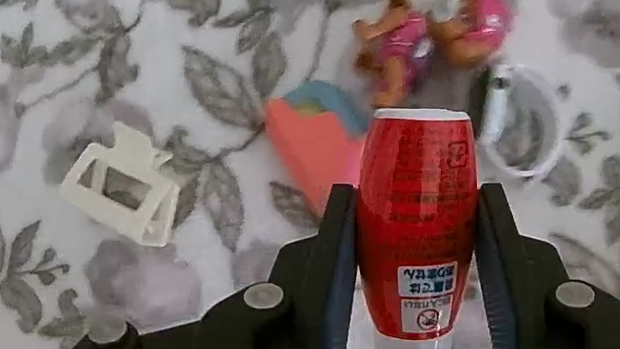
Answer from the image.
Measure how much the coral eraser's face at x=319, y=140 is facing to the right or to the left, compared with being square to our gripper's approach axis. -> Right by 12°
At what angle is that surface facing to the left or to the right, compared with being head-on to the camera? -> 0°
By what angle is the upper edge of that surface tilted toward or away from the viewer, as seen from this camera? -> Away by 20°
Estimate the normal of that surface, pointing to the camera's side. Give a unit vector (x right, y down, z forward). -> [-0.02, -0.27, -0.96]
